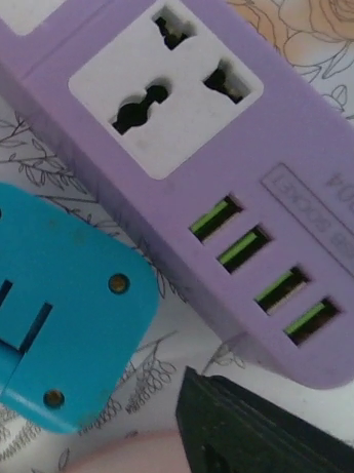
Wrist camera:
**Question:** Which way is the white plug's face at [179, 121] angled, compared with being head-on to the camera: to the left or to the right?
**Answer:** right

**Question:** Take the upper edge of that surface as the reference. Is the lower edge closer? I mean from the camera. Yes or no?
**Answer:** yes

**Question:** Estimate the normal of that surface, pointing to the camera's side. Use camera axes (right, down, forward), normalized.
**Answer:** [0.24, -0.08, -0.97]

